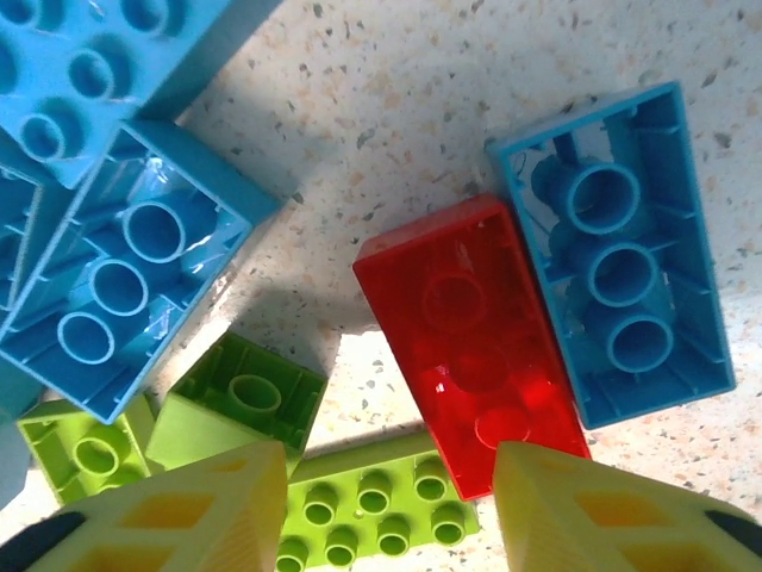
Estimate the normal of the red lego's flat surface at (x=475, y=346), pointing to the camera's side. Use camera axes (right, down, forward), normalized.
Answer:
(-0.07, 0.34, -0.94)
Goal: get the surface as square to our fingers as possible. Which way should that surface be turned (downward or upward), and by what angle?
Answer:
turn it down by 6°
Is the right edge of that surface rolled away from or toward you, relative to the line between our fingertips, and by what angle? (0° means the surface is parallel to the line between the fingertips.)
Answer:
toward by 3°
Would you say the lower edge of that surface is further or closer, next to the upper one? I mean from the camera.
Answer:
further
